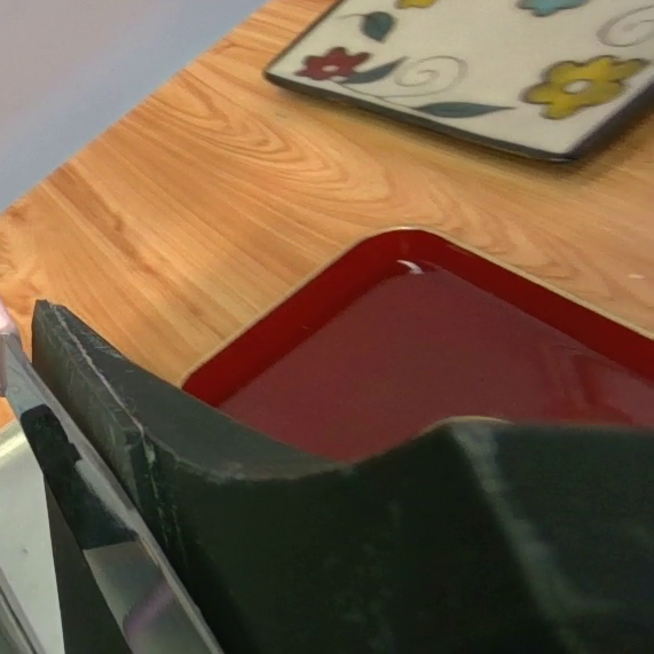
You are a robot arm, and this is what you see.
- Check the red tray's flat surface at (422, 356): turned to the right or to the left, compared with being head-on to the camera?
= left
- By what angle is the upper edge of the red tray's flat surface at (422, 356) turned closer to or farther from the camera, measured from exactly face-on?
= farther by 33°
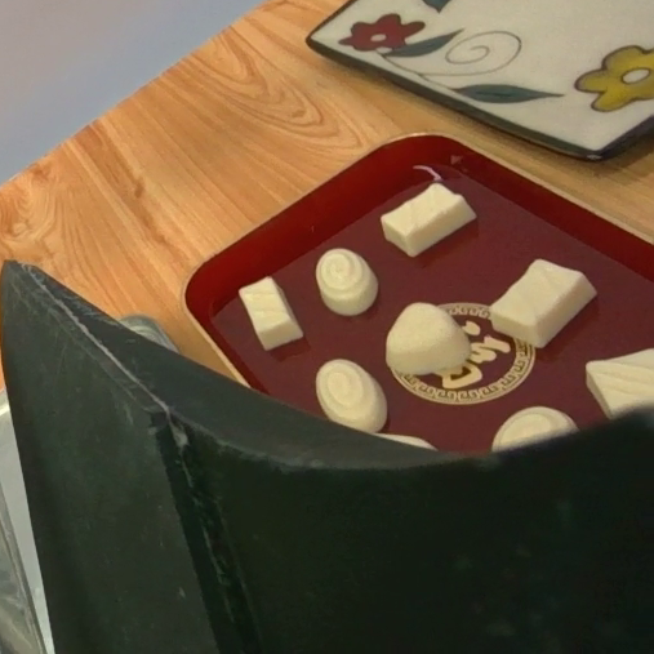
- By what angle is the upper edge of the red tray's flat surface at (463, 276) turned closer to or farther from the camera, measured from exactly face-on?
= farther by 39°
